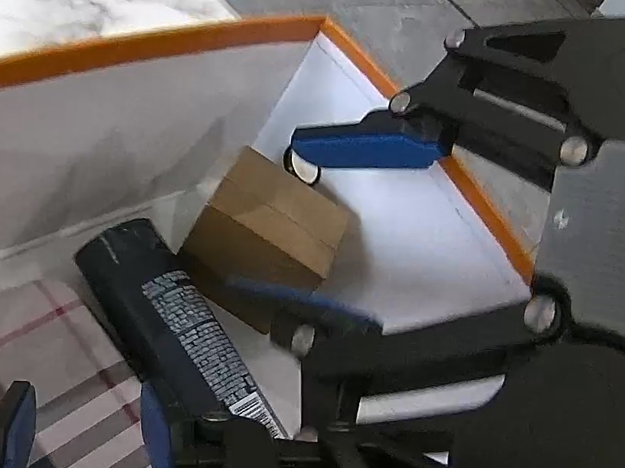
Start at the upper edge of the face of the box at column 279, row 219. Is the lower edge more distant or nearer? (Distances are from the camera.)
Nearer

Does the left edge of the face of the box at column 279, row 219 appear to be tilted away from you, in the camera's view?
No

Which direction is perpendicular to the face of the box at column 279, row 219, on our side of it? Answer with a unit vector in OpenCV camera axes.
(0.46, -0.52, -0.72)

